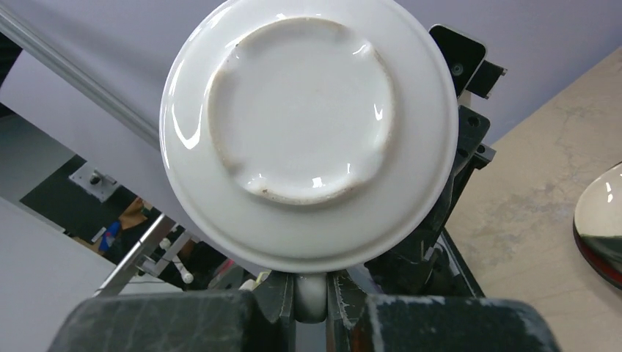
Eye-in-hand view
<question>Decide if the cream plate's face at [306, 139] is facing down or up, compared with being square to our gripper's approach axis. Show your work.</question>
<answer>Normal (right, down, forward): (-0.04, 0.11, -0.99)
Fingers: (0.00, -0.66, 0.75)
Result: up</answer>
